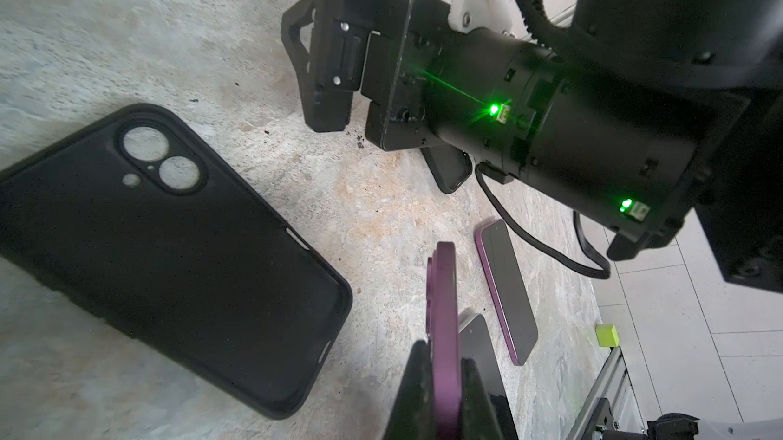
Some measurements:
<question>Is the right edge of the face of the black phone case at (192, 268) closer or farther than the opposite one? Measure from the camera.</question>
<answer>Farther</answer>
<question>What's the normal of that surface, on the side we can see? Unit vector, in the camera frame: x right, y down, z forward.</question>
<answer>x=0.68, y=-0.22, z=-0.70</answer>
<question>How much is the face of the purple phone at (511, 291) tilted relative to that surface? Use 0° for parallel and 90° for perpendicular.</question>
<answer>1°</answer>
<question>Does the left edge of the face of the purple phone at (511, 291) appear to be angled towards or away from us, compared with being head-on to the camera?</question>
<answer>Towards us</answer>
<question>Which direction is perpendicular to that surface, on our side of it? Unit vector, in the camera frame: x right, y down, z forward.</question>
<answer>x=0.67, y=-0.21, z=-0.71</answer>
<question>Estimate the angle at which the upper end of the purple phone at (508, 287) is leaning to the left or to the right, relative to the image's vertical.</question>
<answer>To the left by 17°</answer>
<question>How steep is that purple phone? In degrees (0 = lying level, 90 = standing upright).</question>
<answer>1°</answer>
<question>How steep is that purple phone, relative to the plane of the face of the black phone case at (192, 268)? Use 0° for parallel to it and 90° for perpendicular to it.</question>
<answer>1°</answer>
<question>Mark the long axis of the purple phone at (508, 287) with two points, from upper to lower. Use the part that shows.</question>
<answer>(488, 222) and (531, 362)</answer>
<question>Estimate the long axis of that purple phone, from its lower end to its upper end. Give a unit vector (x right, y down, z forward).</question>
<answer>x=-0.30, y=-0.95, z=0.00</answer>
